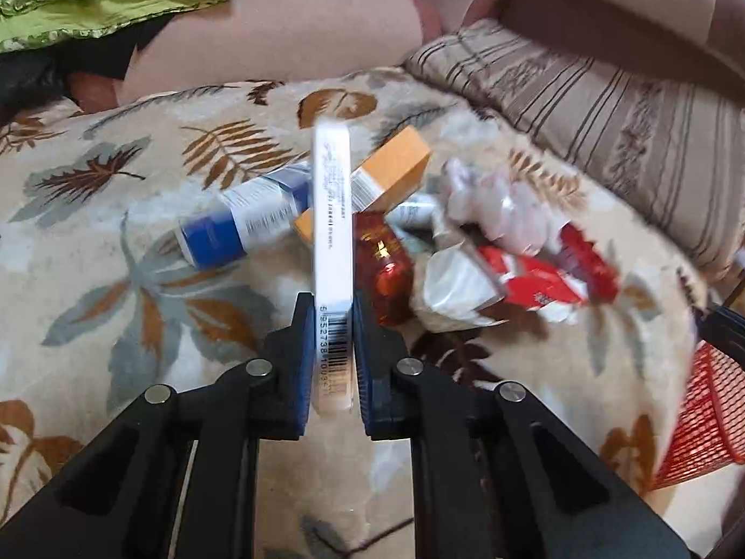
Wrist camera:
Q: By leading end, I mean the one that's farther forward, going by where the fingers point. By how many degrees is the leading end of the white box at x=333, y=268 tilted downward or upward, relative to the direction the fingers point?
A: 70 deg up
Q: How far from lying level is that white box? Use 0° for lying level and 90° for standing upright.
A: 44 deg
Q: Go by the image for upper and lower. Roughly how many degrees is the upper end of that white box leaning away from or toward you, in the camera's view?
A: 5 deg toward
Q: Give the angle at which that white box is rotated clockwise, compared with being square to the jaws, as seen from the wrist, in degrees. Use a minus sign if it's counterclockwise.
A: -2
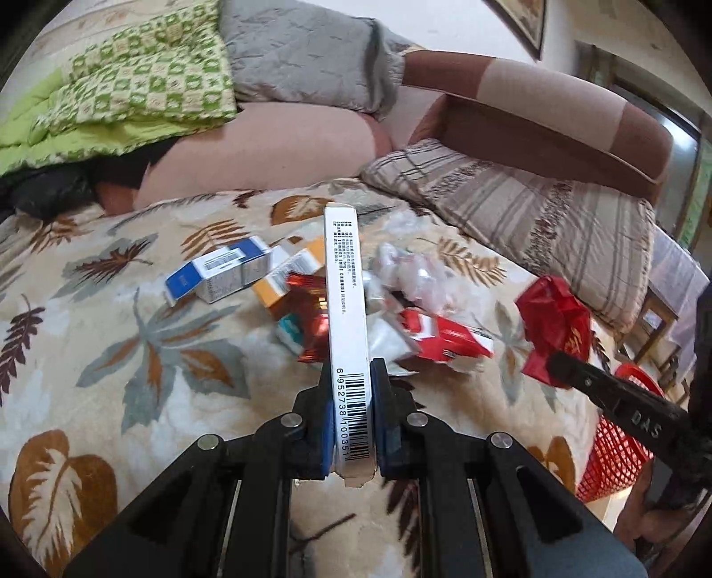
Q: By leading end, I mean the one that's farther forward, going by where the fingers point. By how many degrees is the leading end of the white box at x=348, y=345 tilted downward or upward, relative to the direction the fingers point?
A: 63 deg up
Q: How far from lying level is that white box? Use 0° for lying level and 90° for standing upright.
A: 39 deg
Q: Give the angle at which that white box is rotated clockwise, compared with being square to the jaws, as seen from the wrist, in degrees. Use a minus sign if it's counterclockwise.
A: -5
